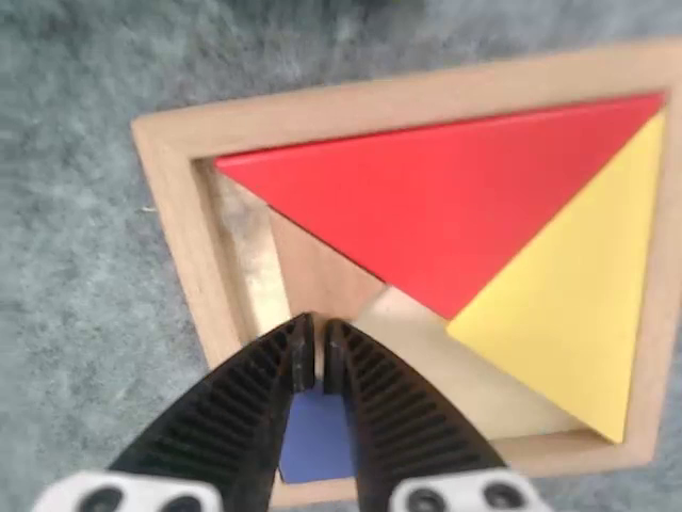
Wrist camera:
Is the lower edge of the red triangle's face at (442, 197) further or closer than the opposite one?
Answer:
Further.
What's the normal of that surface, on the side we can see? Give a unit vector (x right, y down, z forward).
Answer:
(0.02, 0.44, -0.90)
